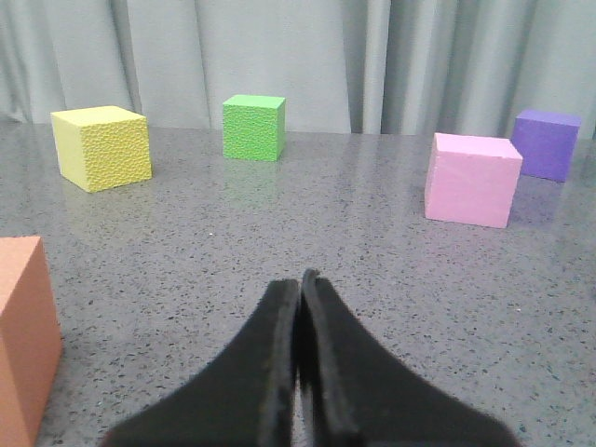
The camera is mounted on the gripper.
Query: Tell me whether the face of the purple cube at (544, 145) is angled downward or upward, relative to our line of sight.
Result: Downward.
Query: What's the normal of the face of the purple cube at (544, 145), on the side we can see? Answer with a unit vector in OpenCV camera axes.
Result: [-0.55, 0.34, -0.76]
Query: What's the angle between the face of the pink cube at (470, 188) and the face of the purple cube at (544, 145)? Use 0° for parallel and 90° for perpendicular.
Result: 19°.
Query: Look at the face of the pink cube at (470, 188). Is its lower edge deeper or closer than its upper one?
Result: Deeper.
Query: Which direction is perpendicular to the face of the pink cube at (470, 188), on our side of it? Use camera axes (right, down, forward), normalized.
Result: [-0.25, 0.41, -0.88]
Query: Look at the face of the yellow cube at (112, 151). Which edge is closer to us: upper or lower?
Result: The upper edge.
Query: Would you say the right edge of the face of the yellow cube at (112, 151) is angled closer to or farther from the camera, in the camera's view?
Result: Farther from the camera.
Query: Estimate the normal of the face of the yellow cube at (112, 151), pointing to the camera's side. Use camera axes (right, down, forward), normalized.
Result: [0.71, 0.34, -0.62]
